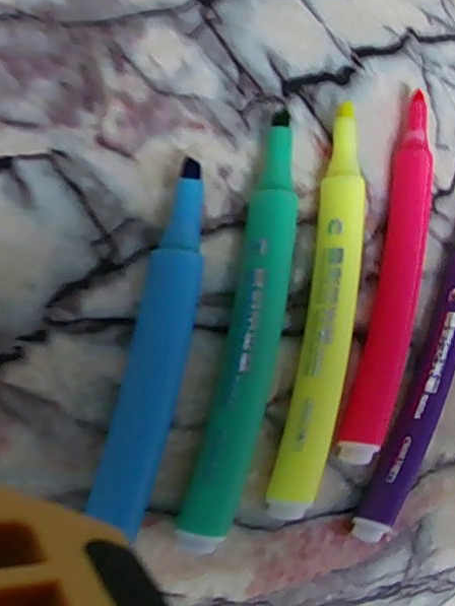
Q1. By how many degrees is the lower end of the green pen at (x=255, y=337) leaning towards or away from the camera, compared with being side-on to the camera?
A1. towards the camera by 8 degrees

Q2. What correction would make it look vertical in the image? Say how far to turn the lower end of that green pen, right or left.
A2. turn it right by 11 degrees

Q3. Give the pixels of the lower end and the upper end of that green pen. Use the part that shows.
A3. (x=197, y=553) and (x=280, y=111)

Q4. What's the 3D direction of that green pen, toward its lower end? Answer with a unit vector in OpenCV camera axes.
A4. (-0.13, 0.98, -0.17)

